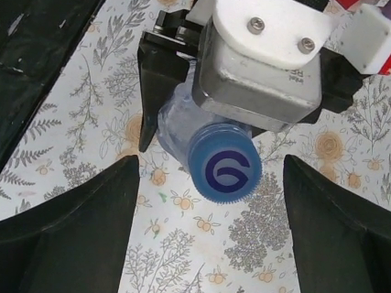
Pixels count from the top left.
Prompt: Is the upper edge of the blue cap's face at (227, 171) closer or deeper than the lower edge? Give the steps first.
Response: Normal (right, down, forward): x=0.07, y=0.36, z=-0.93
Result: Closer

